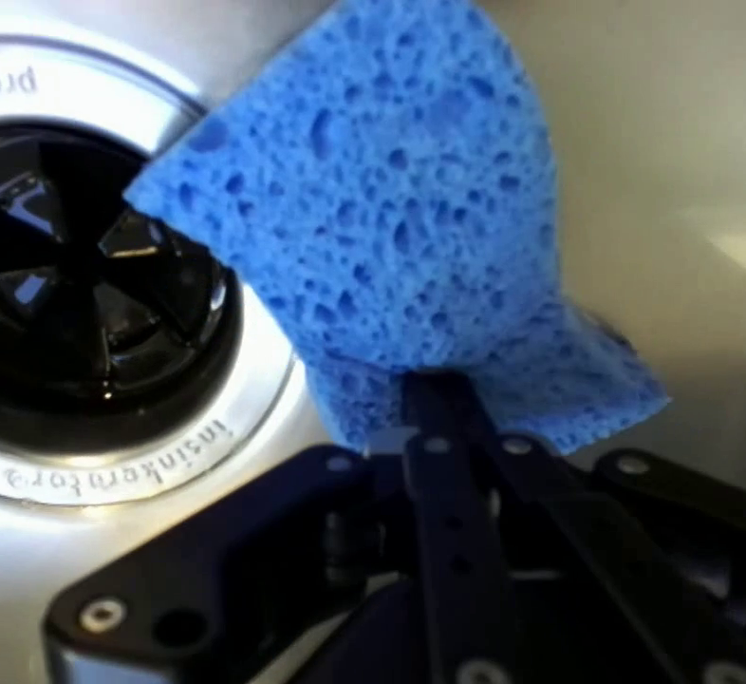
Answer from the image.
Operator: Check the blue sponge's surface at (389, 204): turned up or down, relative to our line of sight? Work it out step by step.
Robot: Normal (right, down, forward): x=0.10, y=0.48, z=-0.87
Result: down
